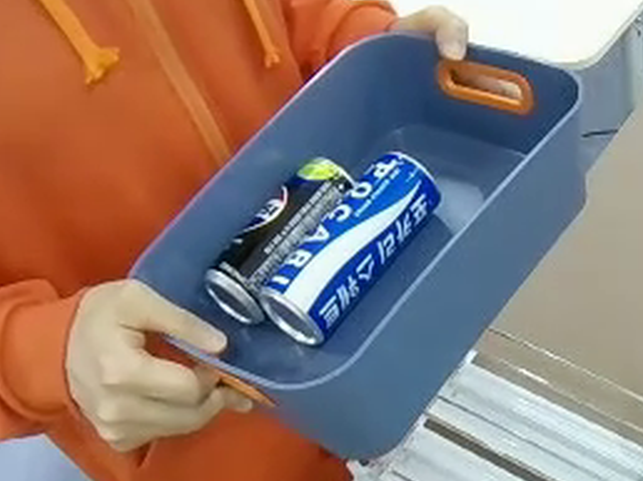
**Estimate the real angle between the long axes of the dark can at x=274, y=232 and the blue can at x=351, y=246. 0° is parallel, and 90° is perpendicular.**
3°

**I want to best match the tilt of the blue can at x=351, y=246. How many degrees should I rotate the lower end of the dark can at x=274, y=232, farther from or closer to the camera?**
Turn it closer to the camera by 3°

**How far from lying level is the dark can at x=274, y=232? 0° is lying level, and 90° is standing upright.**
2°

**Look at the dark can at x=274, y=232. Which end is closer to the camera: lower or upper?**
Lower

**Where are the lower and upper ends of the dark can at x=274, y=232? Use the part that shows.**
x=213, y=303 and x=337, y=164

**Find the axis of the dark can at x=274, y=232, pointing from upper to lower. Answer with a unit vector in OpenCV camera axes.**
[-0.62, 0.71, -0.34]

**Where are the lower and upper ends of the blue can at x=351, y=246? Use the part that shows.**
x=280, y=327 and x=424, y=168

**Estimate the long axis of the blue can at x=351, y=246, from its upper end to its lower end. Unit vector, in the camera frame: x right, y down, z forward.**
[-0.63, 0.68, -0.39]

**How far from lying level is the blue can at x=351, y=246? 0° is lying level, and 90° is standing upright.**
1°

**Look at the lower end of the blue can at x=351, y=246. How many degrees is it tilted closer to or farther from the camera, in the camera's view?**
Closer by 24°

